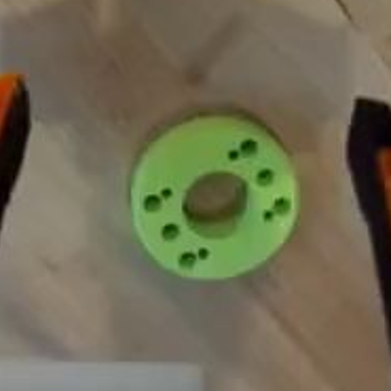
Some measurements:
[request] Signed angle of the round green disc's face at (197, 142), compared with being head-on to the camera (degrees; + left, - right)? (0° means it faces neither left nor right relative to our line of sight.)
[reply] -8
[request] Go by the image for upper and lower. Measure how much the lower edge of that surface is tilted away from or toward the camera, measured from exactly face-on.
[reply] Away from the camera by 18°.
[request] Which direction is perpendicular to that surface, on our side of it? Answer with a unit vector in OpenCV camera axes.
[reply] x=0.13, y=0.36, z=-0.92
